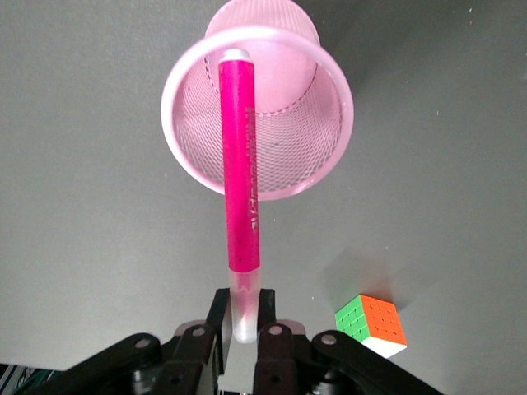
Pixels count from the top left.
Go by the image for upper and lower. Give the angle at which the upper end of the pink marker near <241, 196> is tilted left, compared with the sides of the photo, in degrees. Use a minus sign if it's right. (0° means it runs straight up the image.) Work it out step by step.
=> Ends: upper <234, 48>; lower <248, 342>
Result: 3
